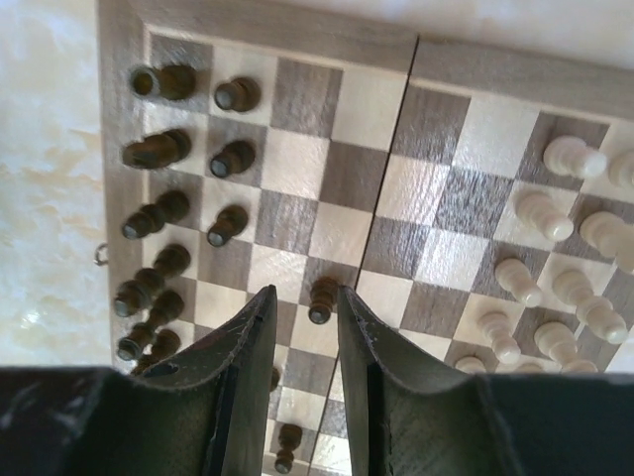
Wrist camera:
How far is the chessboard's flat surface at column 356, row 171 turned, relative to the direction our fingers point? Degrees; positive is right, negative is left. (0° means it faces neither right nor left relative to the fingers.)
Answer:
-9
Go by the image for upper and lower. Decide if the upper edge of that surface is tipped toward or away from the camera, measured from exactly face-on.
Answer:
Toward.
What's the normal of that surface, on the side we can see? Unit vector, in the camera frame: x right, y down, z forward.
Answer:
x=-0.13, y=0.37, z=-0.92
